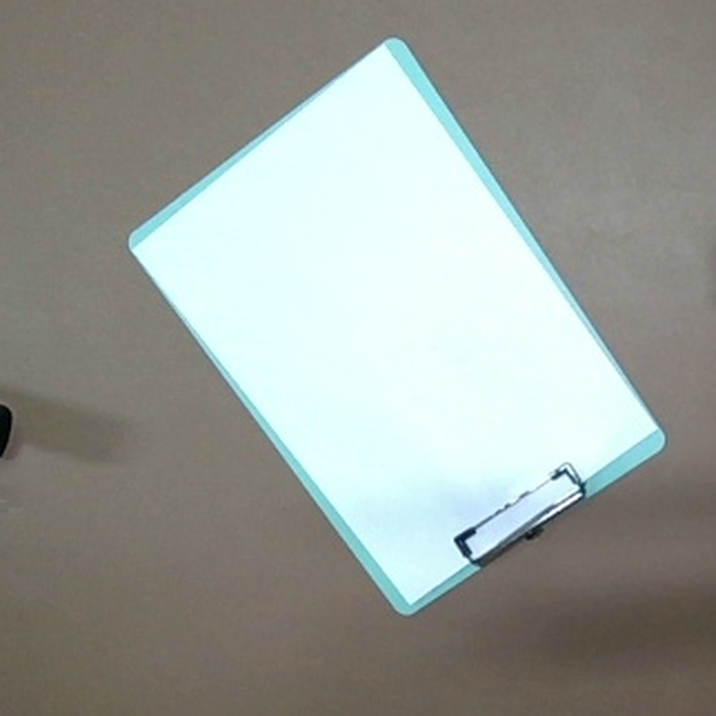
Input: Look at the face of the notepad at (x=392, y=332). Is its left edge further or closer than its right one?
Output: Further
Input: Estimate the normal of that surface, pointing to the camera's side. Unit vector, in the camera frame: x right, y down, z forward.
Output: x=-0.29, y=0.02, z=-0.96
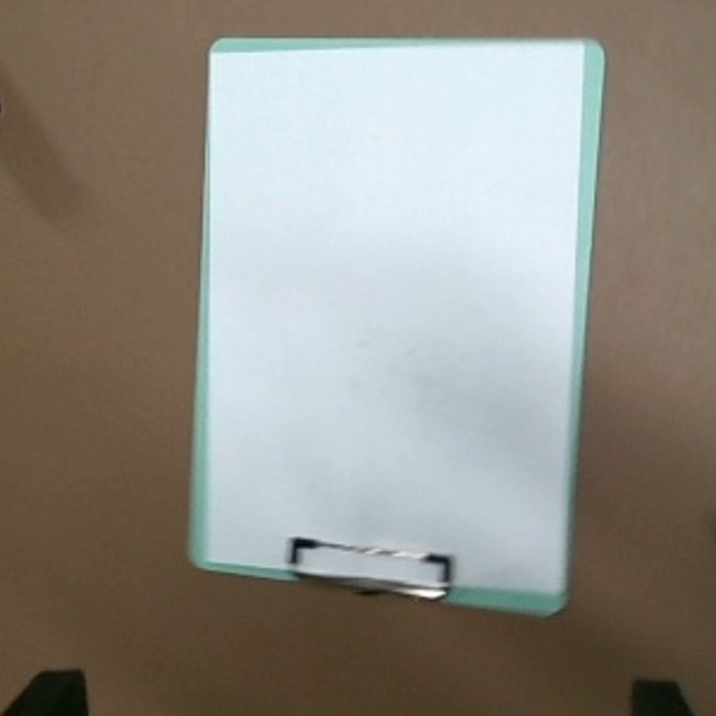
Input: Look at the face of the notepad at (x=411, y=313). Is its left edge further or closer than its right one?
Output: Further
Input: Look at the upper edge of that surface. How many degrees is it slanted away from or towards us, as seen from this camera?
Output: 1° towards us
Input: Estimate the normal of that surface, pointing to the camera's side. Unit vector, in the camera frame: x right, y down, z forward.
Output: x=-0.28, y=0.07, z=-0.96
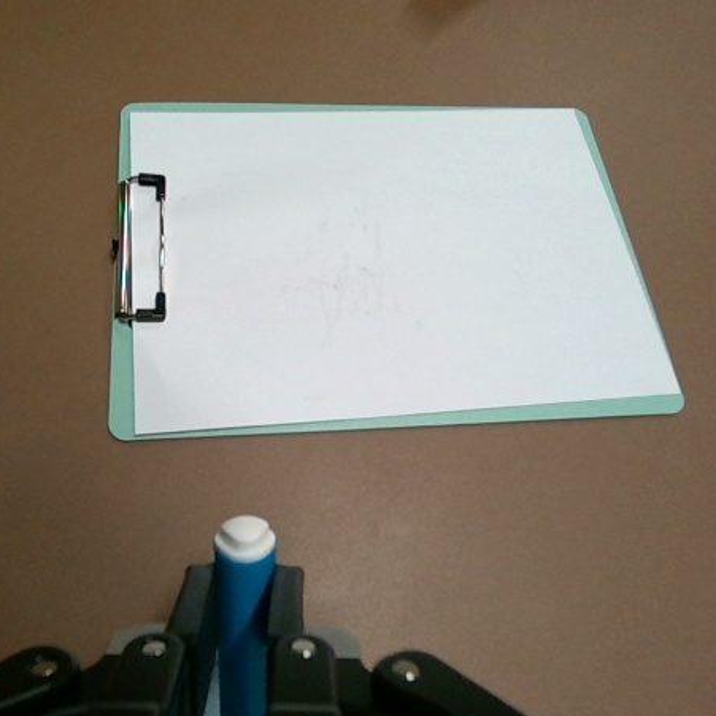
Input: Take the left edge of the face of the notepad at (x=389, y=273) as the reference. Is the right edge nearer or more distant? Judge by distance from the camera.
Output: More distant
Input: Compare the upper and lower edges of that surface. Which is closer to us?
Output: The lower edge
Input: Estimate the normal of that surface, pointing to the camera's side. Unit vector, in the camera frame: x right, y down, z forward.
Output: x=0.20, y=-0.42, z=-0.89
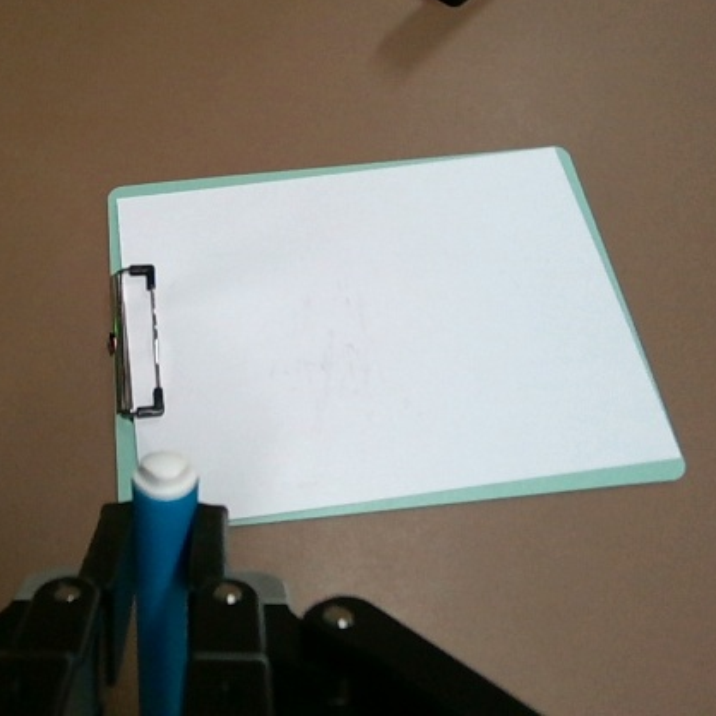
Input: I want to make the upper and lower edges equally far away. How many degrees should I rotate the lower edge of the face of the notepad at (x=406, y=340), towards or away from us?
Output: Turn it 22° away from us
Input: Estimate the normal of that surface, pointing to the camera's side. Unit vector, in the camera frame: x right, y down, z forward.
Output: x=0.18, y=-0.34, z=-0.92
